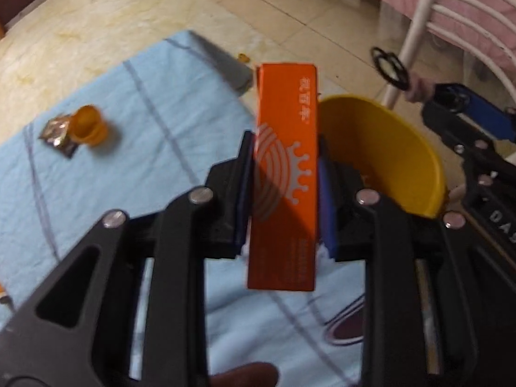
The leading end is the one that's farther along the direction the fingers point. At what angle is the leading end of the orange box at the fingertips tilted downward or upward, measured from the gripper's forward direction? Upward by 45°
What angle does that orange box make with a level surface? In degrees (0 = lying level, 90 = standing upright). 8°
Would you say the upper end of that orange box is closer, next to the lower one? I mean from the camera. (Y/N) N
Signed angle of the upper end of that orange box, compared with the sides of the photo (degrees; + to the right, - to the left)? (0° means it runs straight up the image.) 2
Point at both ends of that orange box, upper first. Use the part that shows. [289, 63] and [282, 291]
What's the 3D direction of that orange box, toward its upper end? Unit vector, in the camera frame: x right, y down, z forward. (0.06, -0.99, 0.10)
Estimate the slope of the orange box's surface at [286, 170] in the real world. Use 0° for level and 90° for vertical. 9°
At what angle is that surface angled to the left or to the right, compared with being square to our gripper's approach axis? To the left by 1°
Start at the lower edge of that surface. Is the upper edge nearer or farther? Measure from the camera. Farther
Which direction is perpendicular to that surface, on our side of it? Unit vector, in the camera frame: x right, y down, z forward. (-0.07, -0.10, -0.99)
